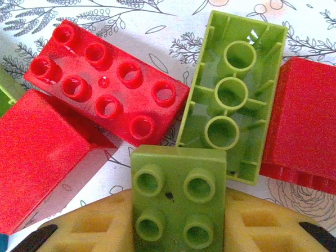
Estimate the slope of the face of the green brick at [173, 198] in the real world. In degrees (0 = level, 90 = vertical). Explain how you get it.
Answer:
Normal (right, down, forward): [-0.15, 0.19, -0.97]
Up: [-0.06, -0.12, -0.99]
Result: 19°
